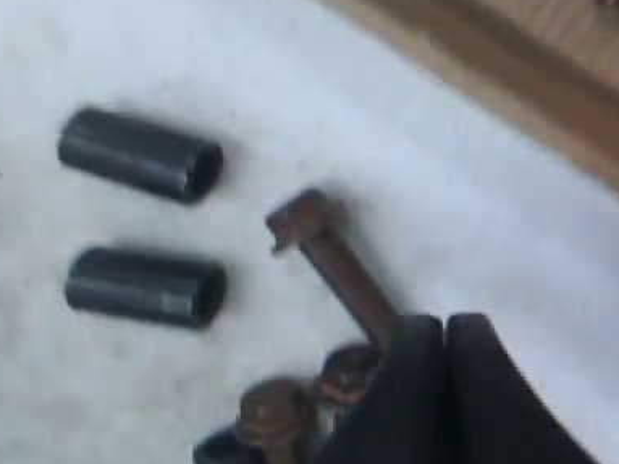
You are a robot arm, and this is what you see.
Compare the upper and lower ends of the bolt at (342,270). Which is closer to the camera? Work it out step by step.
Ends: lower (397,340); upper (288,201)
Axis, upper to lower (right, down, forward): [0.61, 0.78, 0.12]
Result: upper
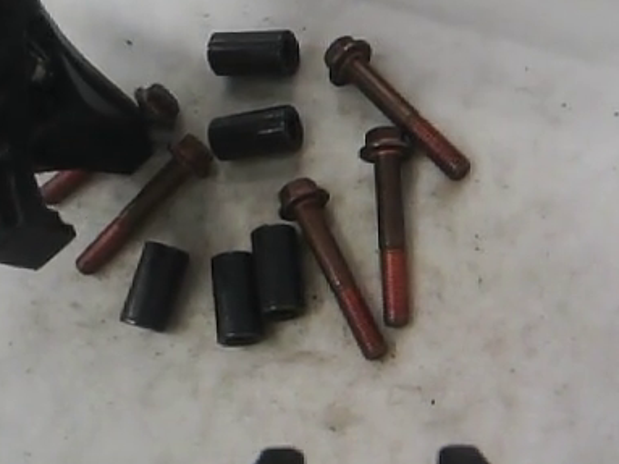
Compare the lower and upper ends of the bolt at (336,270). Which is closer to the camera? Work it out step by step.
Ends: lower (379,358); upper (292,182)
Axis, upper to lower (right, down, forward): [0.40, 0.83, -0.37]
Result: lower
